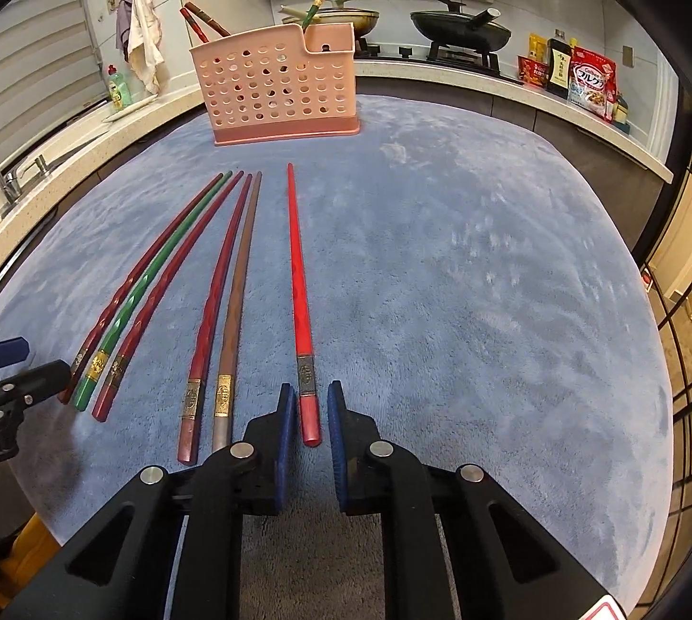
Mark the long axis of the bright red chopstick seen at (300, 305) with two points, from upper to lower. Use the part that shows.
(289, 163) and (313, 447)
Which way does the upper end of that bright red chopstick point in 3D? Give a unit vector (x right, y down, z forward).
(-0.16, -0.78, 0.60)
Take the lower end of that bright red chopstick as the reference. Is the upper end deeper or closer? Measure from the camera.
deeper
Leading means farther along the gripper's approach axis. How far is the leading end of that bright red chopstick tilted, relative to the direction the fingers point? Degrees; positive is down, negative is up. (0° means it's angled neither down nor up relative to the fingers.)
-39
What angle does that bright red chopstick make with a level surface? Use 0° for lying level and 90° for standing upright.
1°
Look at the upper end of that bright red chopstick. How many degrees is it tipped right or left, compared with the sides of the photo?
left by 5°
